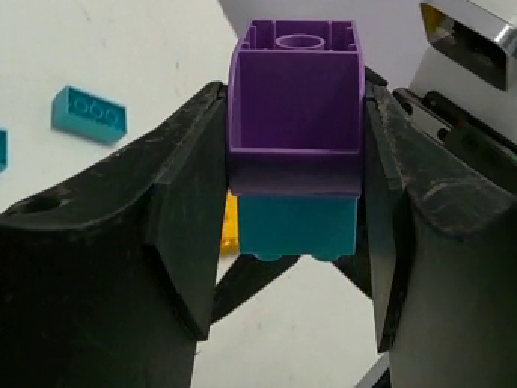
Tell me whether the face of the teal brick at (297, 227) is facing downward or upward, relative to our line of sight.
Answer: downward
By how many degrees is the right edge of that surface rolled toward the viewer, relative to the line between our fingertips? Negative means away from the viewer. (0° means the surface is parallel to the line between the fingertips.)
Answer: -1
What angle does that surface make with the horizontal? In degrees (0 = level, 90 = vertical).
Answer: 84 deg
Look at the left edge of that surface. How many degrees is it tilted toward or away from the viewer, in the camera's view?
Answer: away from the viewer by 1 deg
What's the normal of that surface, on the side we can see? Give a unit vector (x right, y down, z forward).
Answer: (-0.07, 0.62, -0.78)
